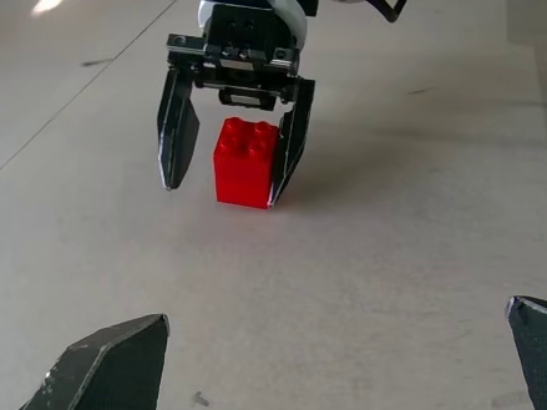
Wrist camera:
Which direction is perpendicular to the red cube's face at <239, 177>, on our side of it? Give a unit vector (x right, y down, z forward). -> x=-0.30, y=0.42, z=-0.85
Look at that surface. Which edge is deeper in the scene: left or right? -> Left
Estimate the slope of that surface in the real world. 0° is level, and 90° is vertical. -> 77°
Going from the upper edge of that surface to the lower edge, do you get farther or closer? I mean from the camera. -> Farther
